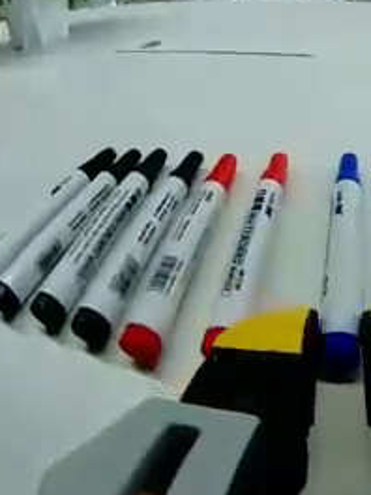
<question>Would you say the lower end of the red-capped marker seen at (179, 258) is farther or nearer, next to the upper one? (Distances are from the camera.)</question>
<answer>nearer</answer>
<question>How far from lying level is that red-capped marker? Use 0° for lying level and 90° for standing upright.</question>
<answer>0°</answer>
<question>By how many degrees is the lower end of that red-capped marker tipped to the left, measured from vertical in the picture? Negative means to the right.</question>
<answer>26</answer>
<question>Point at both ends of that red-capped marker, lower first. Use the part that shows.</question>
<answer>(131, 362) and (232, 155)</answer>
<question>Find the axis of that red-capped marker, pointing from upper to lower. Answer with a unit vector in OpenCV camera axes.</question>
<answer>[-0.34, 0.67, -0.66]</answer>
